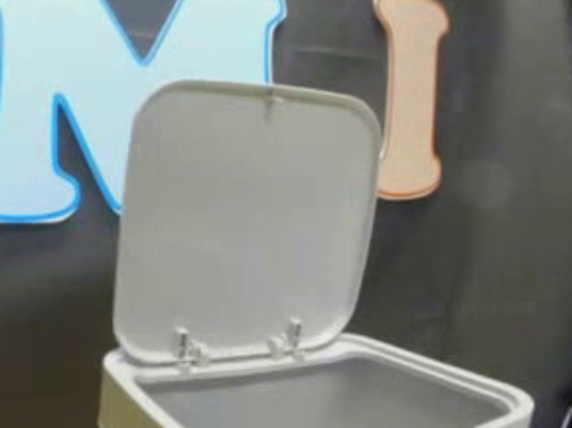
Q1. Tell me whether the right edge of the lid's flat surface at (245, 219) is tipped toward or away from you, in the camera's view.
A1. away from me

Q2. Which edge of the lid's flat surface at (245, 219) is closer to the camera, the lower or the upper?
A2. the upper edge

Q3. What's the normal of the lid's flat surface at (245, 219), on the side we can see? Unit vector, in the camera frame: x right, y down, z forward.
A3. [0.55, 0.15, -0.82]

